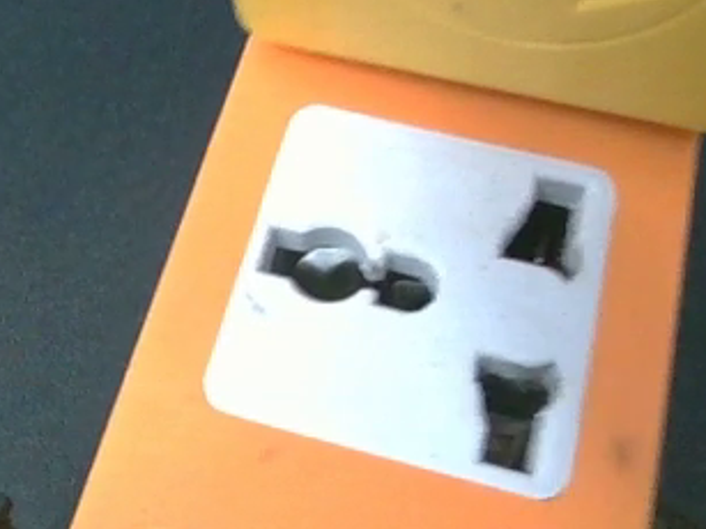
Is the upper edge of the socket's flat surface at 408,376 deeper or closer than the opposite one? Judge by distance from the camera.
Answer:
Deeper
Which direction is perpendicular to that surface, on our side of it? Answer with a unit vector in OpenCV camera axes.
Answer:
(0.01, -0.33, -0.94)
